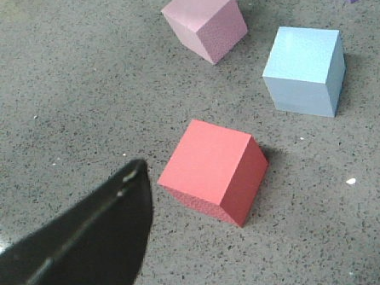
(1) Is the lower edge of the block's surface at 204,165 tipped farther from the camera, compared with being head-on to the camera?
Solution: No
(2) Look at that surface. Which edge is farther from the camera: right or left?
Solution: Left
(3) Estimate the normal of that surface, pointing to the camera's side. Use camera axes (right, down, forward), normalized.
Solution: [-0.38, -0.44, -0.81]
